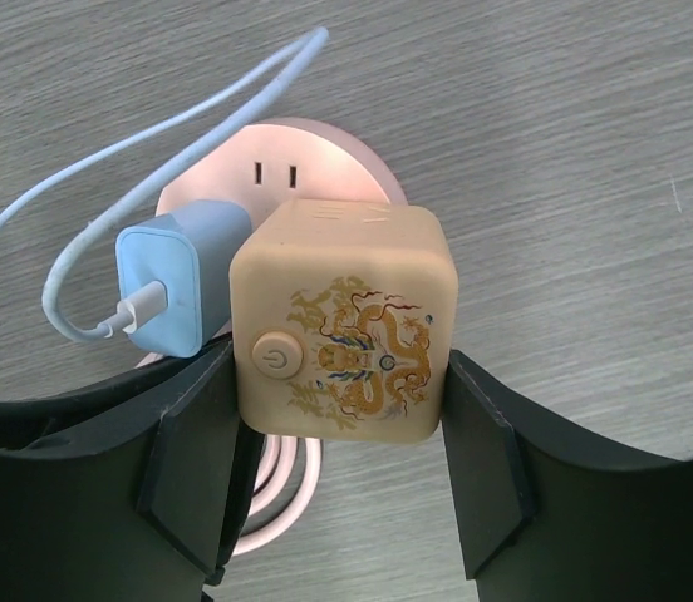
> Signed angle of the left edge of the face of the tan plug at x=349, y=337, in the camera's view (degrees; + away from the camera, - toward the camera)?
6
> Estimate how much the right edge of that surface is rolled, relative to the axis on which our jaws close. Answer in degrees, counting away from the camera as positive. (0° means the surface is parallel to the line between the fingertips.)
-5
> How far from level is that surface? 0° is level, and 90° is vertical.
11 deg.
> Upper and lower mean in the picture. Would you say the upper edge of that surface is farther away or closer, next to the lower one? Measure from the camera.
Closer.
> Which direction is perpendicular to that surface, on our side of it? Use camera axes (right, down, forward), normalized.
(-0.10, 0.24, -0.97)
